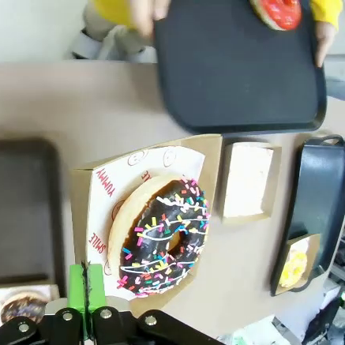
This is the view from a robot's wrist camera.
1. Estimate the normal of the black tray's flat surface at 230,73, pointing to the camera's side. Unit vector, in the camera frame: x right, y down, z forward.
x=0.44, y=0.27, z=-0.85
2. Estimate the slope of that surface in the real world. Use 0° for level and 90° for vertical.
3 degrees
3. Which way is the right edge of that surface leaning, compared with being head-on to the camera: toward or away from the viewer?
away
